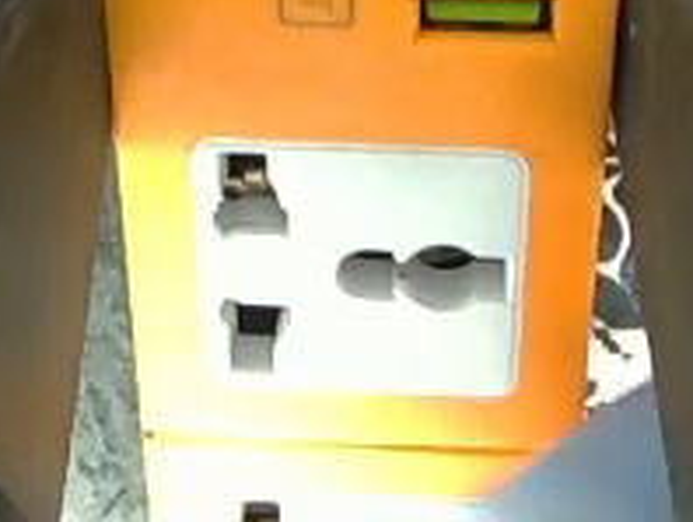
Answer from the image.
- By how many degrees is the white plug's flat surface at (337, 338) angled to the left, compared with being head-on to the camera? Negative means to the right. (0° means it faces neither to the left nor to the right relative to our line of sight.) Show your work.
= Normal (right, down, forward): (-0.10, 0.69, -0.72)
Result: 9
